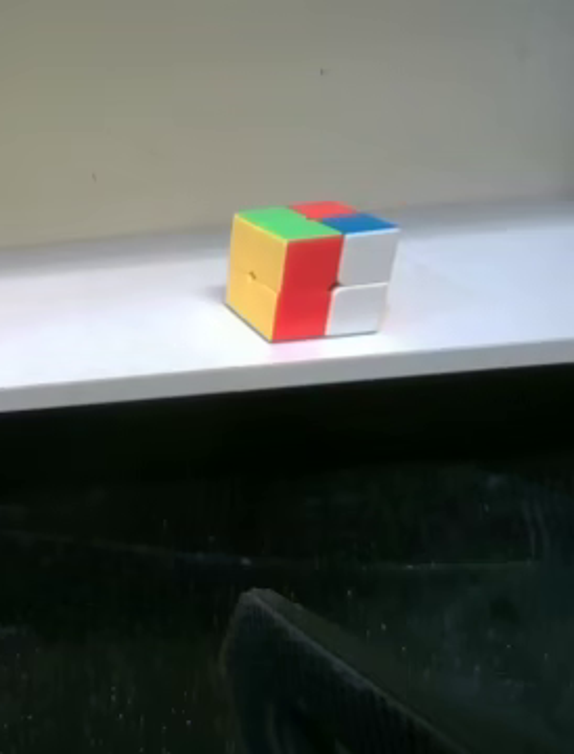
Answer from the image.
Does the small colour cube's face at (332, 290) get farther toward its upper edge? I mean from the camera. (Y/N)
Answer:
N
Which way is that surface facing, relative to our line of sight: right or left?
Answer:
right
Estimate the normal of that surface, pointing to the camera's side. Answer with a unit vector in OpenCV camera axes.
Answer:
x=0.42, y=0.45, z=-0.79
